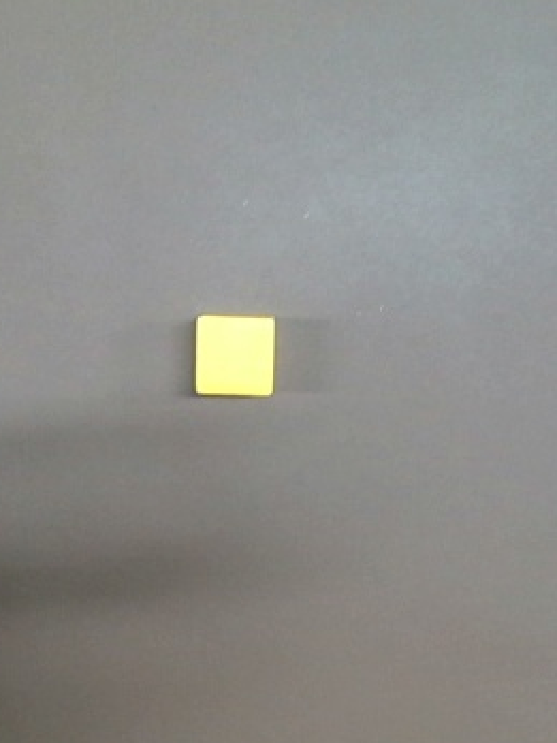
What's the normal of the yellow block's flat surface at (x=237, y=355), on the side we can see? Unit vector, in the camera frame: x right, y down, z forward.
(0.01, 0.06, -1.00)
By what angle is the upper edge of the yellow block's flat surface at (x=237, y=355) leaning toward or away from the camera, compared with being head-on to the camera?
toward by 2°
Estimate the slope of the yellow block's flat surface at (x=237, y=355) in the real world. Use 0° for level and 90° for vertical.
2°
